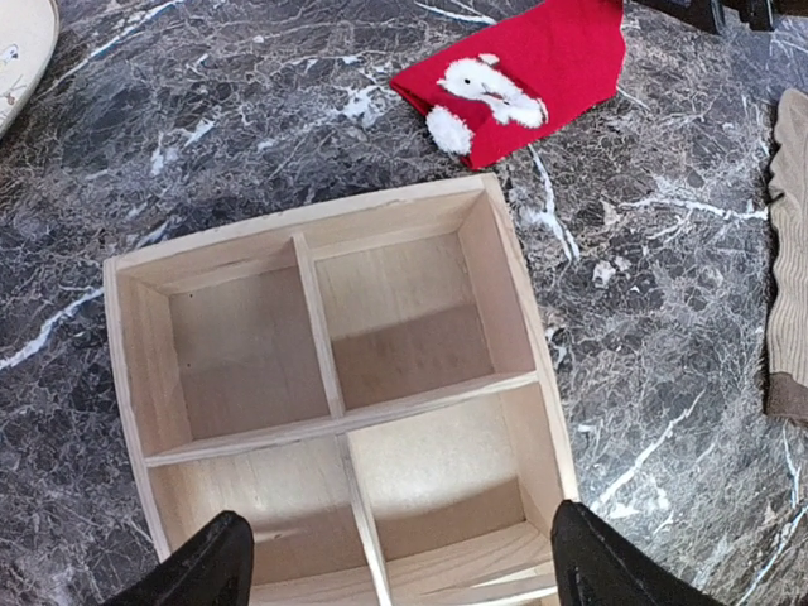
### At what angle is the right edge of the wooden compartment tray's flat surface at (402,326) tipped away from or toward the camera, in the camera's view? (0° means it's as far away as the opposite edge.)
Away from the camera by 5 degrees

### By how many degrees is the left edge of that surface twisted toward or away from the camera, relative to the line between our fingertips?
Toward the camera by 5 degrees

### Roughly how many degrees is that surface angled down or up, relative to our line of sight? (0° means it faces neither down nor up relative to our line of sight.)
Up by 7 degrees

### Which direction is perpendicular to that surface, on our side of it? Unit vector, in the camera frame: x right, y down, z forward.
[0.09, -0.17, -0.98]

